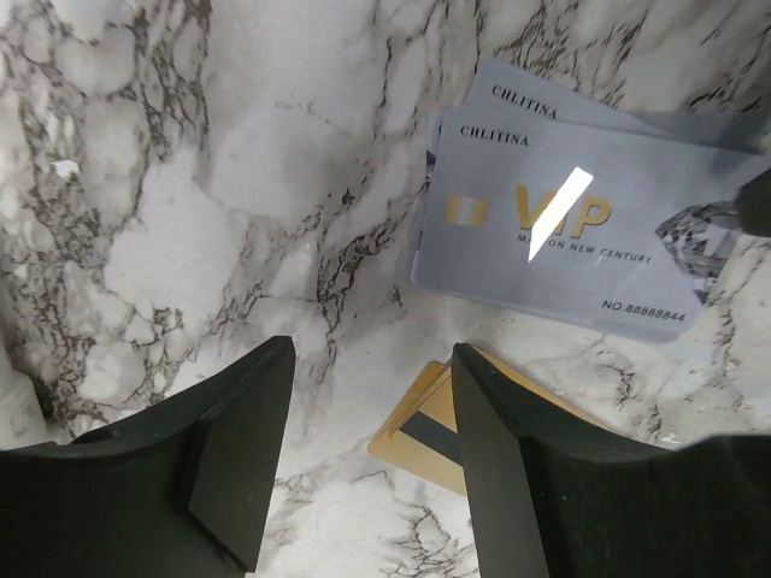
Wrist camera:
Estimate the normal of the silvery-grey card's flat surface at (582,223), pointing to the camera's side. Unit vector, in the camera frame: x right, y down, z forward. x=-0.14, y=0.45, z=-0.88
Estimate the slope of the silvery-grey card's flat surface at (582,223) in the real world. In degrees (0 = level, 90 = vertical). 1 deg
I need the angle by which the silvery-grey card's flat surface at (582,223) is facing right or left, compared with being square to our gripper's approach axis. Left by 8 deg
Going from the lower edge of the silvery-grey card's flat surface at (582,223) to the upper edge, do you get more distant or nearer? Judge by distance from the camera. Nearer
